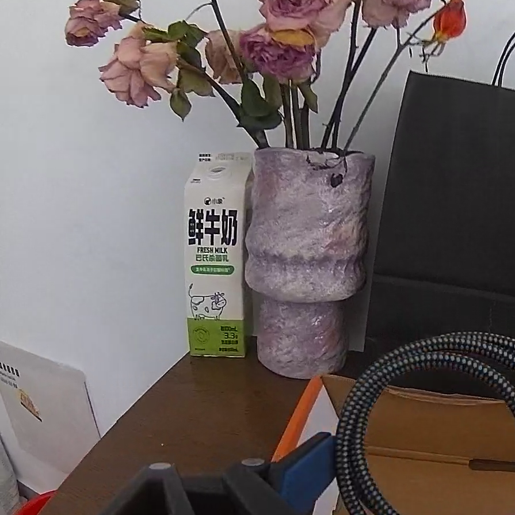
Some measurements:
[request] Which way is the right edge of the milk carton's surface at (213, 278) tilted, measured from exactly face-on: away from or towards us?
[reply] Towards.
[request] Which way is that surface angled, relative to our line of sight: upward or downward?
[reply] Down.
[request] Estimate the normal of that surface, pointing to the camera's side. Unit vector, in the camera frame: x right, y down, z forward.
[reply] [-0.16, 0.23, -0.96]
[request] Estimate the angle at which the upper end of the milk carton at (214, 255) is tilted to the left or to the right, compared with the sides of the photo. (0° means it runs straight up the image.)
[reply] 0°.
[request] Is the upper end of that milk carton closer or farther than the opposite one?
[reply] Closer.
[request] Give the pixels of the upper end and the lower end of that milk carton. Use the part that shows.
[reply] (219, 152) and (218, 358)
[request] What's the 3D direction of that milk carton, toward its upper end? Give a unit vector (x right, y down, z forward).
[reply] [0.01, -0.98, -0.22]
